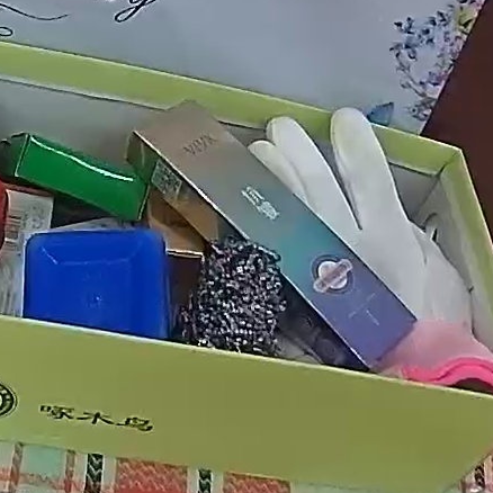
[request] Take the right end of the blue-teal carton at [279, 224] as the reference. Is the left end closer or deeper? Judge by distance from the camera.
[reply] deeper
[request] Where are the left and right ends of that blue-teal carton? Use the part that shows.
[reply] [154, 106] and [397, 348]
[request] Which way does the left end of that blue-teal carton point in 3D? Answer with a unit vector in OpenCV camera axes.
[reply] [-0.69, -0.69, 0.23]
